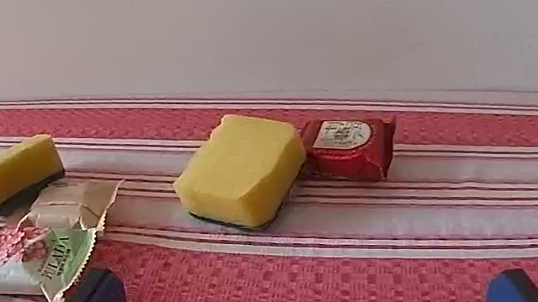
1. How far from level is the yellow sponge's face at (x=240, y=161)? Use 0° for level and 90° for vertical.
15 degrees
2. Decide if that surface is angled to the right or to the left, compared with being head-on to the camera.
to the left
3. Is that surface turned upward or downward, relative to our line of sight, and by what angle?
43 degrees upward
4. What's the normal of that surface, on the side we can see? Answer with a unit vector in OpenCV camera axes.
[-0.20, -0.68, -0.70]
